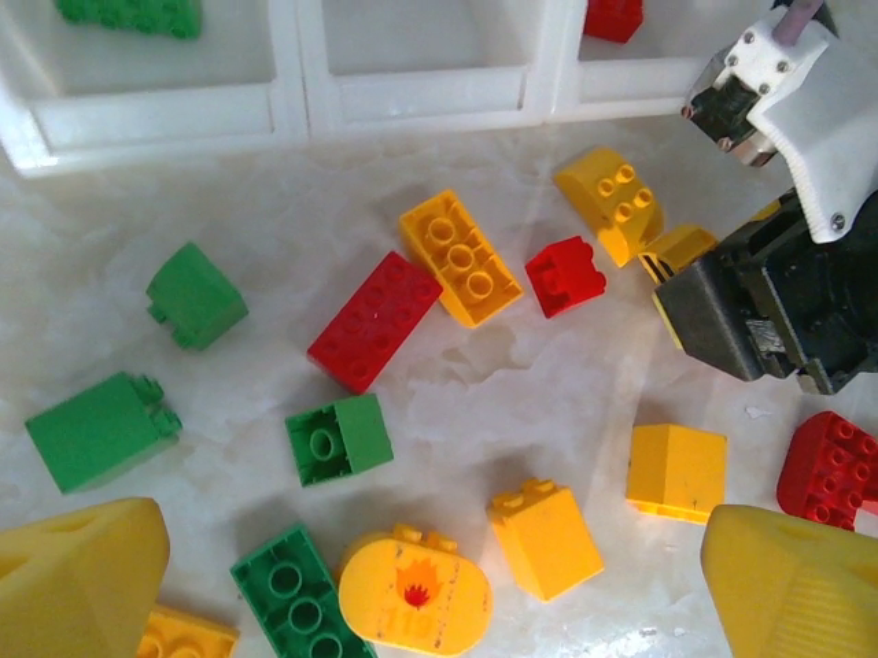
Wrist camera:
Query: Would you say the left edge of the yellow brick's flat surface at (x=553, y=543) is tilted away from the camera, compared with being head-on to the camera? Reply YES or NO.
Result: NO
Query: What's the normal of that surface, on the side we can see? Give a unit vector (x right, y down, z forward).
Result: (0.21, -0.22, -0.95)
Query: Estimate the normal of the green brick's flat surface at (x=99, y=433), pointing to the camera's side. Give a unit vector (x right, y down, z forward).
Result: (0.23, -0.22, -0.95)
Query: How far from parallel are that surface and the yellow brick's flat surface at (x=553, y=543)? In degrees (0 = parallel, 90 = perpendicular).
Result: 1°
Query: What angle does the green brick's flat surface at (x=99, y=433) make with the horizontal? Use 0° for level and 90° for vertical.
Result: 1°
